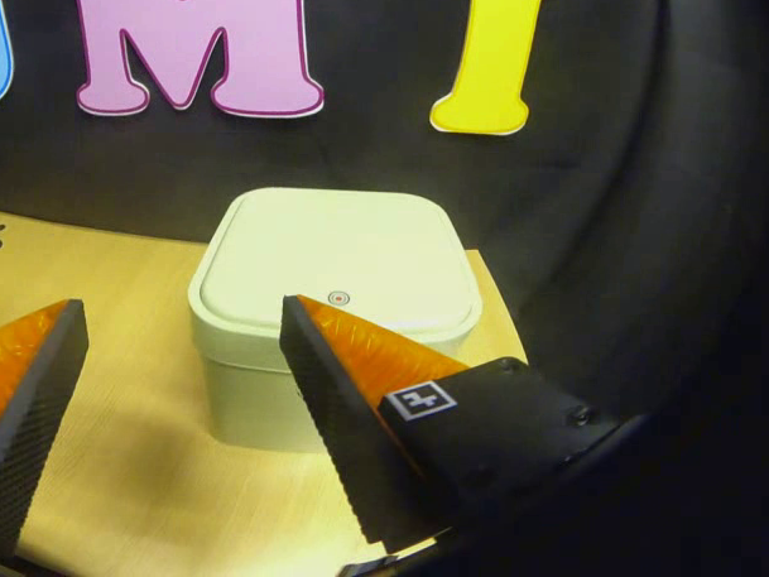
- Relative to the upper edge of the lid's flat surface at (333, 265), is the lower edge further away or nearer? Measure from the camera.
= nearer
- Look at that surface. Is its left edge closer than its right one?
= yes
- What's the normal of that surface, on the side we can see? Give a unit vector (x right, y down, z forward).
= x=0.20, y=-0.72, z=-0.66
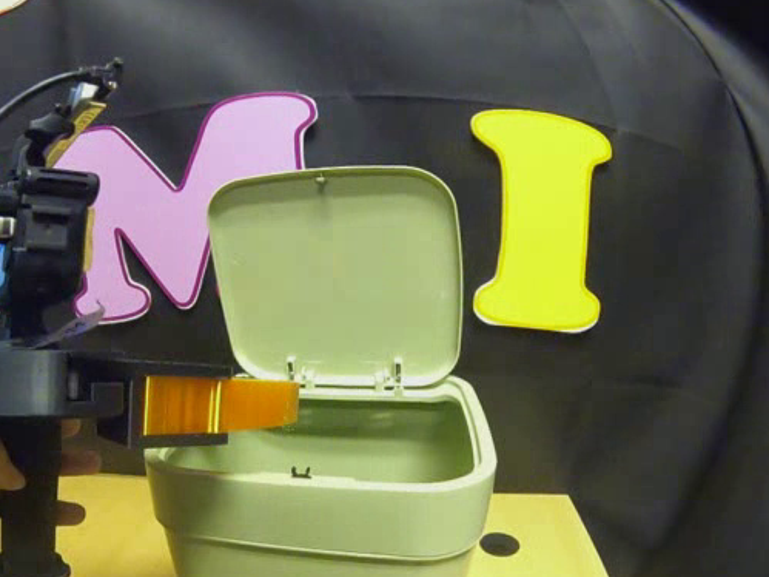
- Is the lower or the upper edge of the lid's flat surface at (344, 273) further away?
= the lower edge
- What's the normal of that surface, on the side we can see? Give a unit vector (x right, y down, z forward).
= x=-0.05, y=0.21, z=-0.98
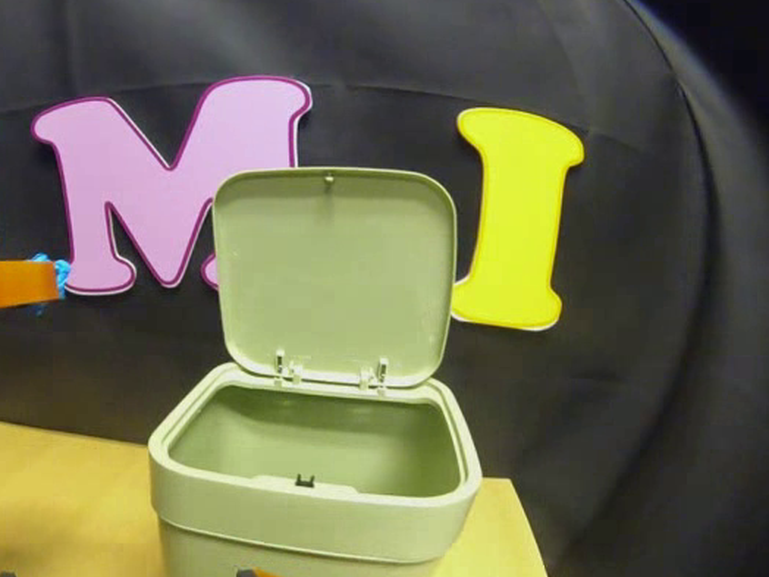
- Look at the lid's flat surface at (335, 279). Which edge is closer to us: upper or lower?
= the upper edge
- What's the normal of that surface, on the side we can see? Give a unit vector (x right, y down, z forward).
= x=0.03, y=0.27, z=-0.96
